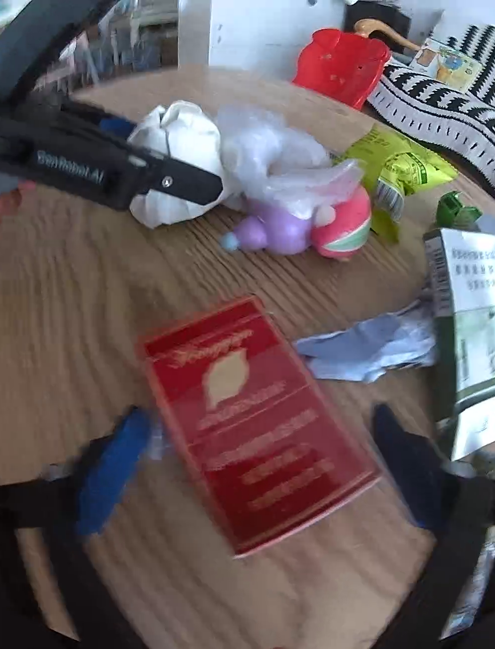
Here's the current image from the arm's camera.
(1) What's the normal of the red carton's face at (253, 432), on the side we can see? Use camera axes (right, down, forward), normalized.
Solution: x=-0.03, y=-0.53, z=-0.85
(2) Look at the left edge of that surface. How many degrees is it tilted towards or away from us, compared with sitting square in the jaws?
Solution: 0 deg
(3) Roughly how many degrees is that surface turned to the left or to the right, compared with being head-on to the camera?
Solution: left by 1 deg
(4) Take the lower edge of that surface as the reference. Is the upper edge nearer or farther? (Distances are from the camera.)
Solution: farther
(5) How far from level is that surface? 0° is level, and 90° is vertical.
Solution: 2 deg
